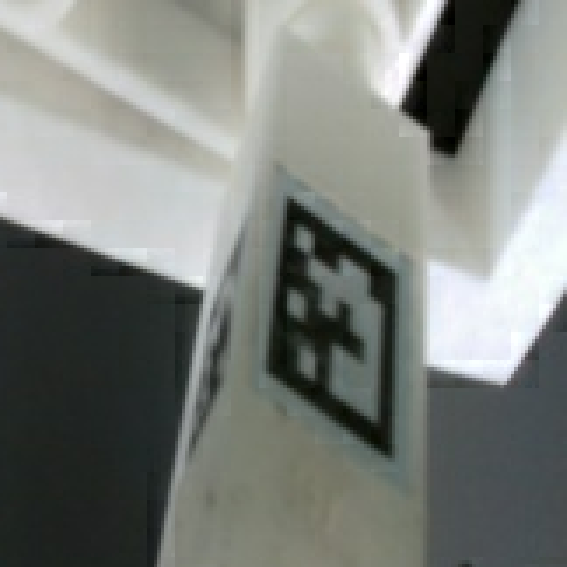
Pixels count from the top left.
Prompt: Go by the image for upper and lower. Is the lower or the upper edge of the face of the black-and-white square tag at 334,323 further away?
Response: Upper.

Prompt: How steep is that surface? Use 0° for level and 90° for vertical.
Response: 77°.

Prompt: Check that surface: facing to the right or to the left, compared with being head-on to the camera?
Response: Right.

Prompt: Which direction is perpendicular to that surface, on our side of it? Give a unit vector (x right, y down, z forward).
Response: (0.42, -0.55, -0.73)

